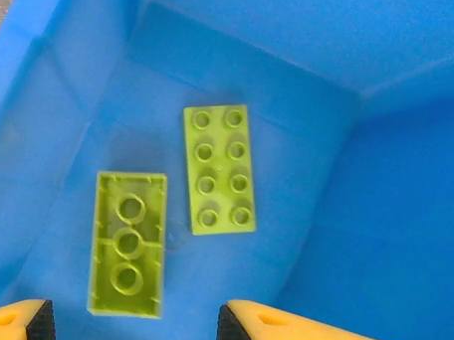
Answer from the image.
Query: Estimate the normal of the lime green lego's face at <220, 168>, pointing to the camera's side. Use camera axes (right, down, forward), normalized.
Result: x=0.23, y=-0.06, z=-0.97
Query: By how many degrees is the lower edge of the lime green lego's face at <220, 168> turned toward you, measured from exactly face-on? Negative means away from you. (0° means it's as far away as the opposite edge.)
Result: 4
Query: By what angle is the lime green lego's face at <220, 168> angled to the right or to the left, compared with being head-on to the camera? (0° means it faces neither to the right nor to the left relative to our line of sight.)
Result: 12° to the right
